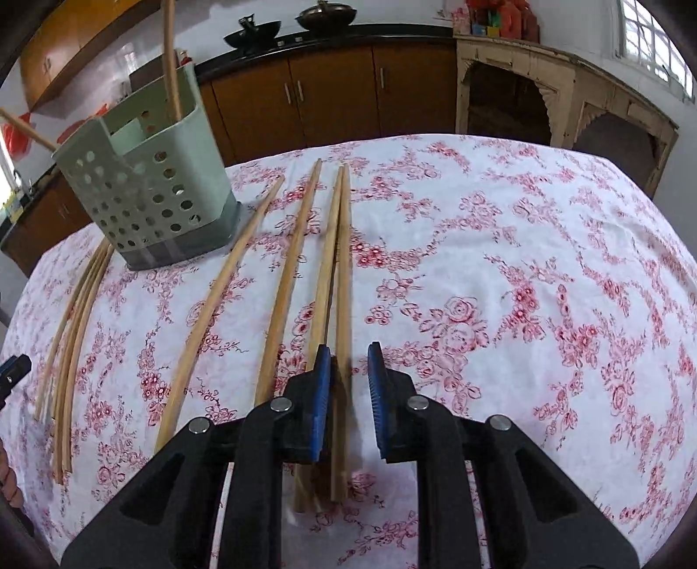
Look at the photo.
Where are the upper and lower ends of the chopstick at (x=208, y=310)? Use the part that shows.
(x=283, y=176) and (x=159, y=453)
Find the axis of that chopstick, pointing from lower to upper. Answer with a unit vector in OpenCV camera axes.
(0.16, -0.80, 0.58)
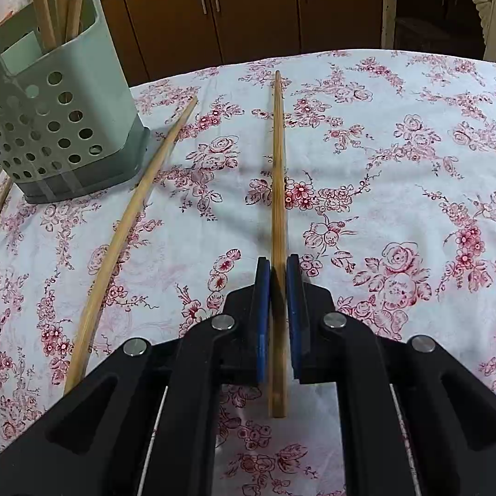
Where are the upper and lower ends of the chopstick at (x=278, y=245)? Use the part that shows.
(x=278, y=71) and (x=279, y=417)
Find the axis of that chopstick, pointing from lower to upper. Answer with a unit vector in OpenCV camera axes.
(0.06, -0.86, 0.50)
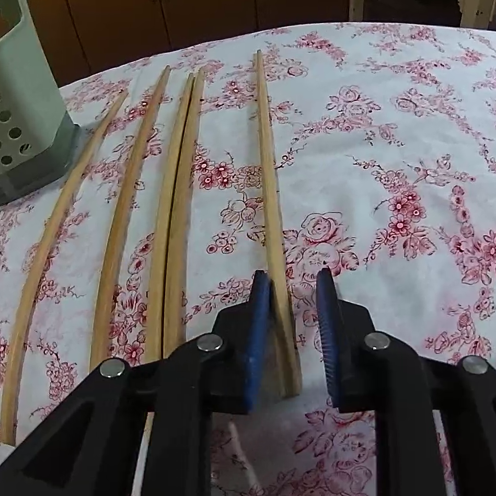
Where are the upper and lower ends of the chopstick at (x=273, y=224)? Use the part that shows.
(x=259, y=50) and (x=292, y=396)
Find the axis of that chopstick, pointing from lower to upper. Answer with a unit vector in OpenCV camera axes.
(-0.03, -0.85, 0.52)
